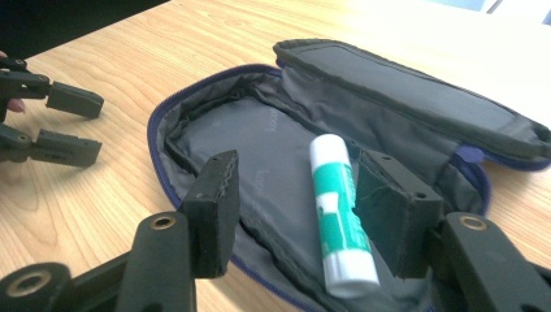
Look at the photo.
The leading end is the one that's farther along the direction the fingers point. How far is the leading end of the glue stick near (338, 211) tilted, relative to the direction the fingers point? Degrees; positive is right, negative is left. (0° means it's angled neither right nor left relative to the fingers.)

1

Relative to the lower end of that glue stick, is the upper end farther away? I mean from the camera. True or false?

True

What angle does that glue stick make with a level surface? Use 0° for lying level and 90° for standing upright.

4 degrees

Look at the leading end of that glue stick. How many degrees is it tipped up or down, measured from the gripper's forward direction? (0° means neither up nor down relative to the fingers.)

27 degrees up

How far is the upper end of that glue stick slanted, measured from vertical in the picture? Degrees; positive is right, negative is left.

-9

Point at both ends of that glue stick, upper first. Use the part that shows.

(325, 134) and (351, 297)

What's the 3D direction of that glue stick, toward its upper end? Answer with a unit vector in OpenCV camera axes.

(0.02, -0.71, 0.71)

